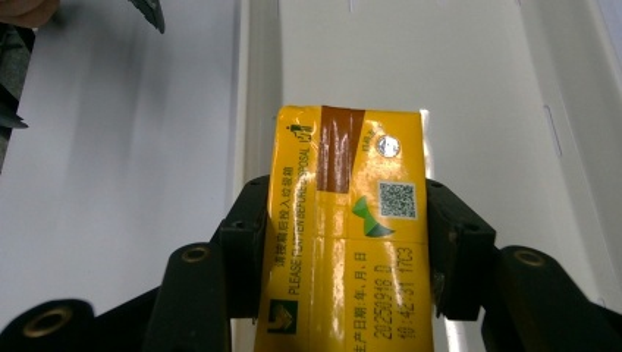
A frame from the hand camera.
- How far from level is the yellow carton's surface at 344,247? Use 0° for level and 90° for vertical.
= 3°
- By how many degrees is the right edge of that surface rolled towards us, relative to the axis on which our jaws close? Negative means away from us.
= 0
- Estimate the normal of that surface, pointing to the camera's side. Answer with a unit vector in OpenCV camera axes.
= (0.01, -0.31, -0.95)
